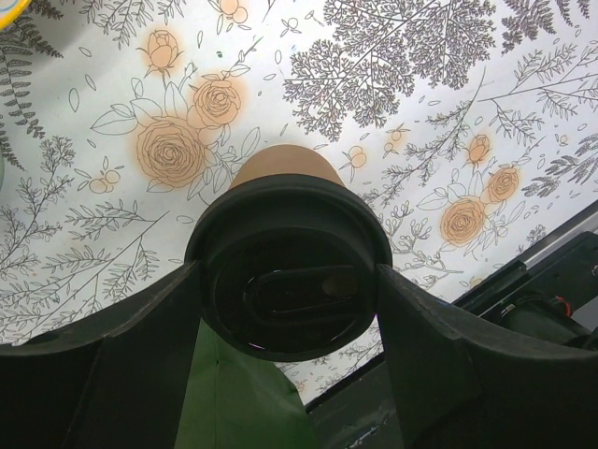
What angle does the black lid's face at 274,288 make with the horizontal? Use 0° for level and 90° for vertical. 9°
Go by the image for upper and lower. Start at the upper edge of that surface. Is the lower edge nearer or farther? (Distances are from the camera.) farther
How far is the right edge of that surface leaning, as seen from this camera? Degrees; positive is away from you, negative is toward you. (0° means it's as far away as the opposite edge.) 1
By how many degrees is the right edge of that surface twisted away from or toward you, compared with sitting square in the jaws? away from me by 4°
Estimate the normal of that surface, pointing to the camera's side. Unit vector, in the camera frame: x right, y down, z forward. x=0.08, y=0.40, z=-0.92
